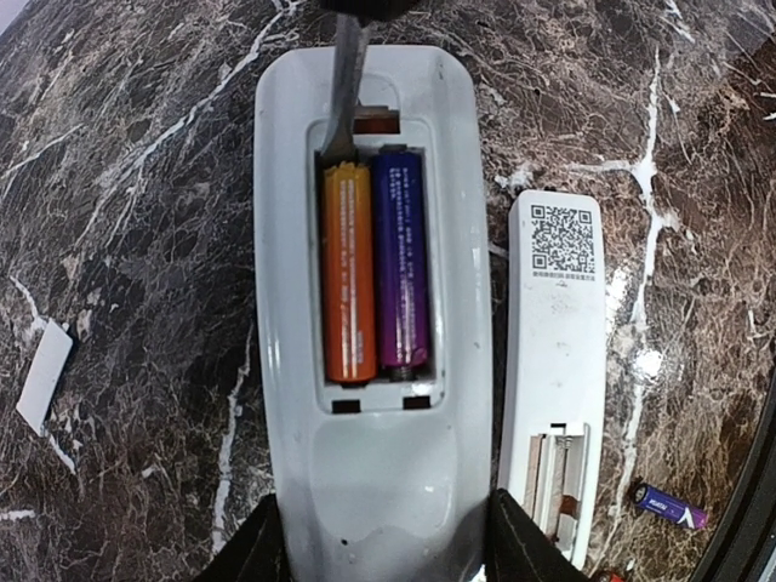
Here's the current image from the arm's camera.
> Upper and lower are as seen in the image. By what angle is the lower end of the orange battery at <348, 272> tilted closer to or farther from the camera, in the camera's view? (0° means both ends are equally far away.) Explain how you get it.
Ends: lower <353, 382>; upper <344, 163>
Axis, upper to lower (right, down, forward): [0.05, 1.00, -0.08]
Result: 8 deg closer to the camera
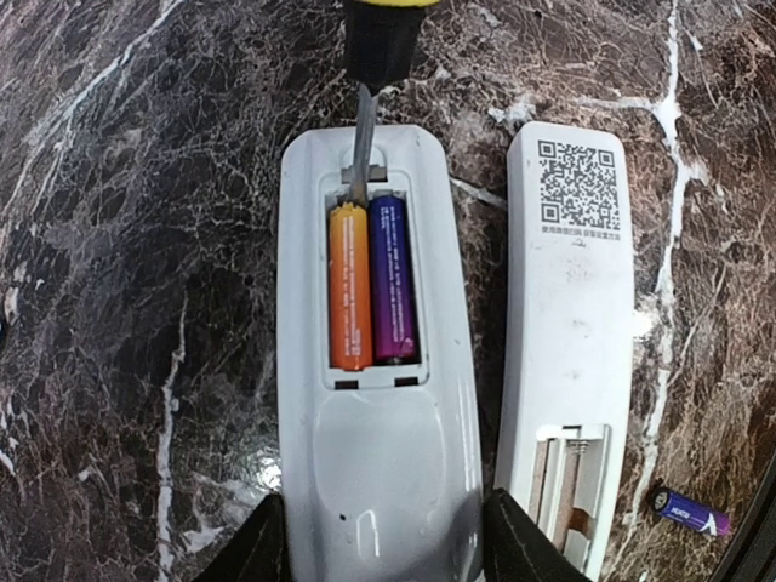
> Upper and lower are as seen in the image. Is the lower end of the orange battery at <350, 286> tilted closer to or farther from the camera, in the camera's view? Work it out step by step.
Ends: lower <352, 370>; upper <348, 203>
Axis, upper to lower (right, down, forward): [0.04, 0.97, -0.26]
Result: closer to the camera
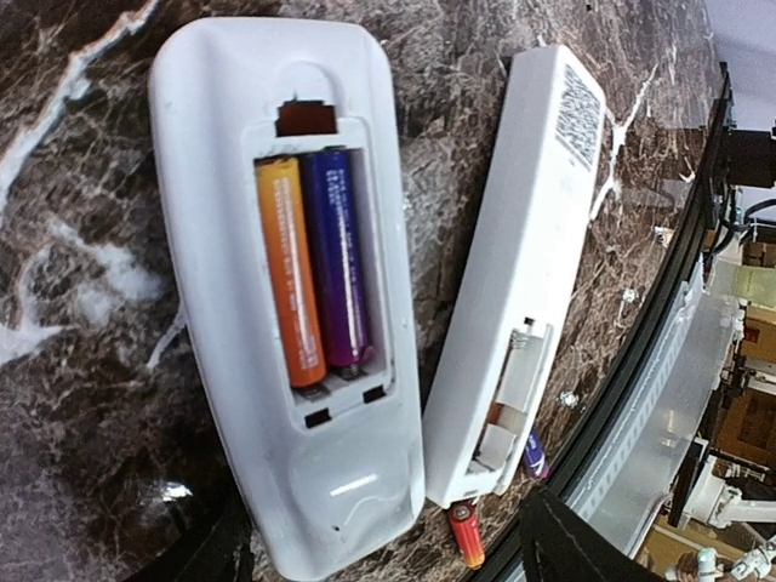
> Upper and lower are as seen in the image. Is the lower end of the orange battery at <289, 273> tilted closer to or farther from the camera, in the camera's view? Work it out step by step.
Ends: lower <309, 386>; upper <273, 160>
Axis, upper to lower (right, down, forward): [0.10, 0.96, 0.27]
Result: farther from the camera
